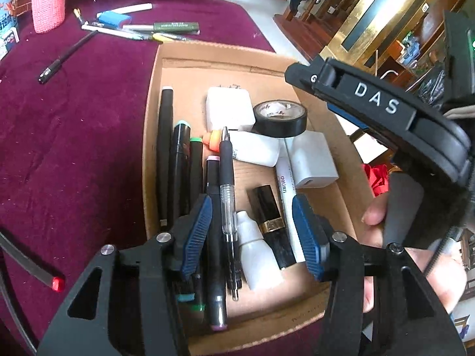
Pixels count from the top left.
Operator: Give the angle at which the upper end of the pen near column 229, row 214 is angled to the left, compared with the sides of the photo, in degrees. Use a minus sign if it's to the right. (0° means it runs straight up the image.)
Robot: 4
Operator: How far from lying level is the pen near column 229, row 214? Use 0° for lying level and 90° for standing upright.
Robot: 8°
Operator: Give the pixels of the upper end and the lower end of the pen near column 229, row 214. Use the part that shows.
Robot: column 225, row 126 and column 236, row 300
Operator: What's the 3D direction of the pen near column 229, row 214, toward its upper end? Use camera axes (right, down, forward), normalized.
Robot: x=-0.06, y=-0.97, z=0.25
